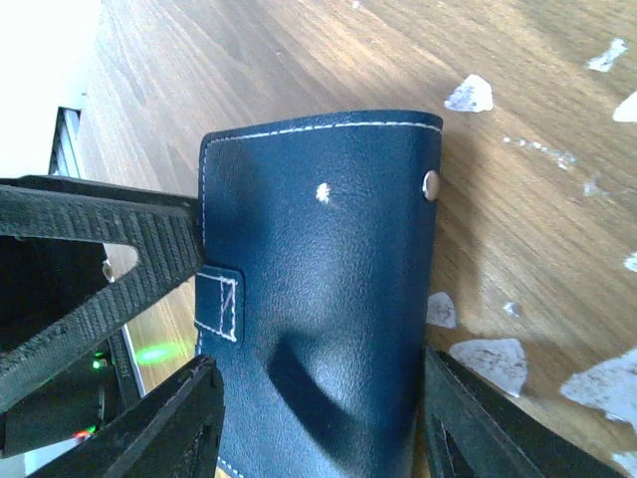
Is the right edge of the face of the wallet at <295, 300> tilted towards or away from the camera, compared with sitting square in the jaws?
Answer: towards
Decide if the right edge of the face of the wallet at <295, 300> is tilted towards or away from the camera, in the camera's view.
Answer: towards
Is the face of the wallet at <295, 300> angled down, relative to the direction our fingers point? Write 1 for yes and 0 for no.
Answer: 0
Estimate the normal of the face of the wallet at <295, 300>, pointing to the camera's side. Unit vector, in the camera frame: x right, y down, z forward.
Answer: x=-0.63, y=0.01, z=-0.77
